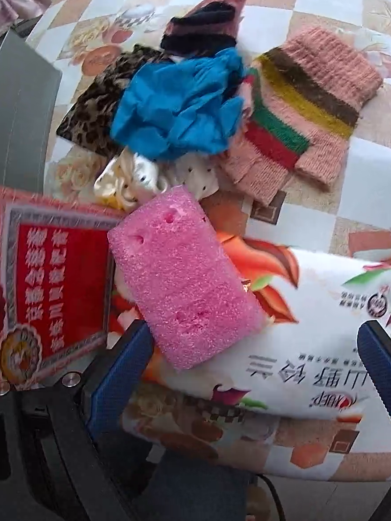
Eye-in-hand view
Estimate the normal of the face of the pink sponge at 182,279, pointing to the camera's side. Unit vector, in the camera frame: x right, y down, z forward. (-0.17, -0.06, -0.98)
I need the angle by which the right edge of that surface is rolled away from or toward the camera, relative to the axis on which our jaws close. 2° away from the camera
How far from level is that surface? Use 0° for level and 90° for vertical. 9°
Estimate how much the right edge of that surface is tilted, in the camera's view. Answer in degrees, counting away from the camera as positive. -13
